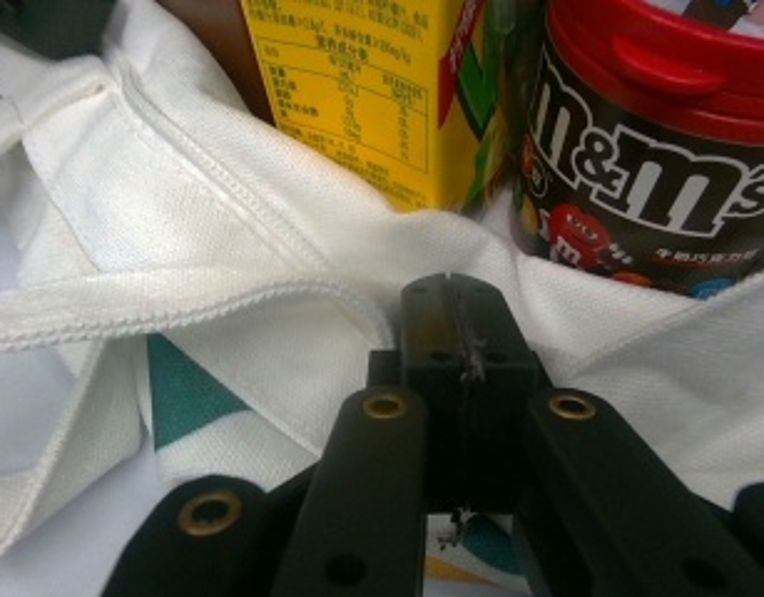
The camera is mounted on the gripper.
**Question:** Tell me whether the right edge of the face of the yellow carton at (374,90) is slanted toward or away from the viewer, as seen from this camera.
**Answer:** toward

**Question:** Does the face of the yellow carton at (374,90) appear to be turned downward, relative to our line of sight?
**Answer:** yes

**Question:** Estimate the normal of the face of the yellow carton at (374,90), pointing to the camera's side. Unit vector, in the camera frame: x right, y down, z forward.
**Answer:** (-0.50, 0.71, -0.50)

